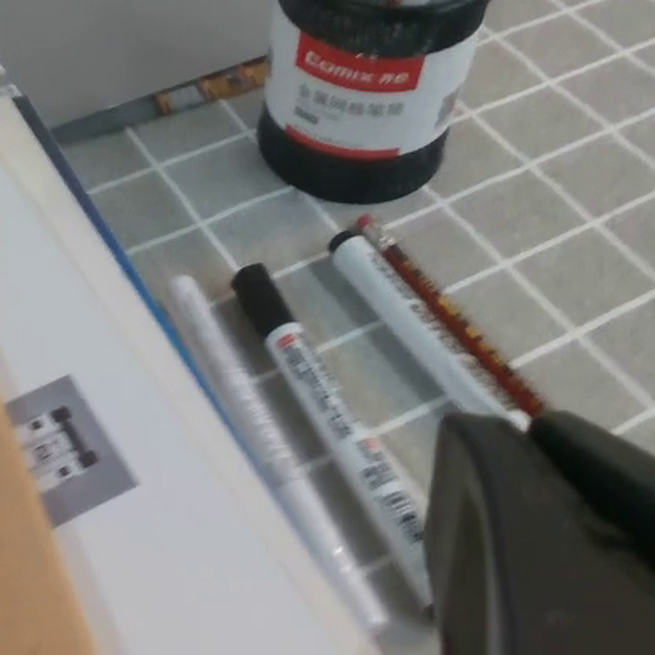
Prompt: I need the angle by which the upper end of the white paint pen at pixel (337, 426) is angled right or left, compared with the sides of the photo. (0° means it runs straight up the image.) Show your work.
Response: Ends: upper (241, 269); lower (443, 598)
Result: left by 32°

